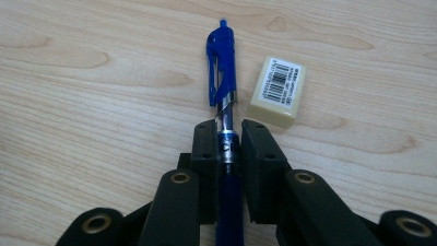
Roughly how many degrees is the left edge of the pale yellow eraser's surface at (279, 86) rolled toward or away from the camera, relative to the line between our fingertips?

0 degrees

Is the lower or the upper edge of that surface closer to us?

The lower edge

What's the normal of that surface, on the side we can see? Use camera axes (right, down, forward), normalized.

(0.05, -0.44, -0.90)

